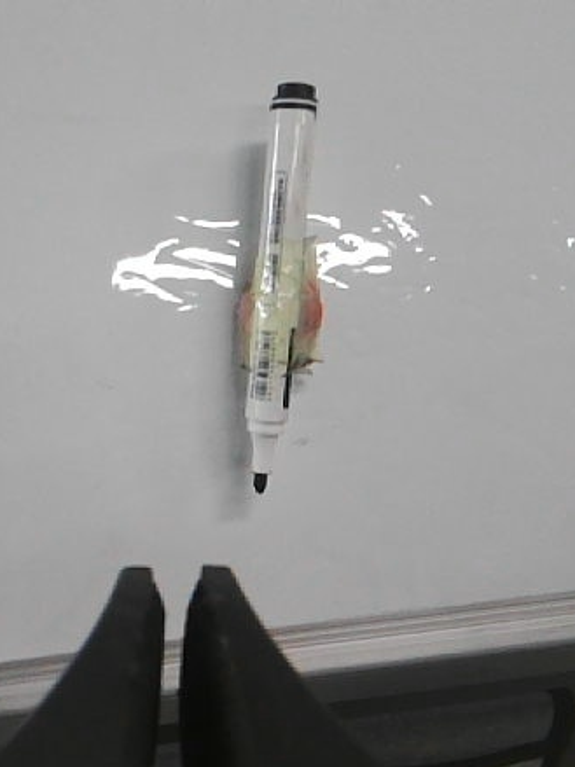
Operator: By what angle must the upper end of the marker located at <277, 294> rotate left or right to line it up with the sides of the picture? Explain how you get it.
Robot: Ends: upper <296, 82>; lower <258, 493>
Result: turn it left by 5°
